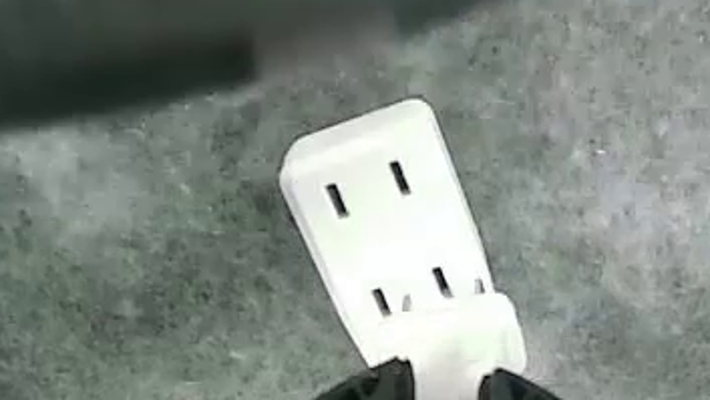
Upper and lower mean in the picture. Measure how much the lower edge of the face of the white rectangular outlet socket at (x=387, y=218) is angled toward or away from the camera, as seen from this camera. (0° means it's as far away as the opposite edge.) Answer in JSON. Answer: {"direction": "toward", "degrees": 1}
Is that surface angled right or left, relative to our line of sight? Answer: Left
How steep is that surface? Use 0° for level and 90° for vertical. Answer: 22°
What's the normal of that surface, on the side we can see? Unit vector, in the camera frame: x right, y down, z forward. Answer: x=-0.39, y=-0.04, z=-0.92
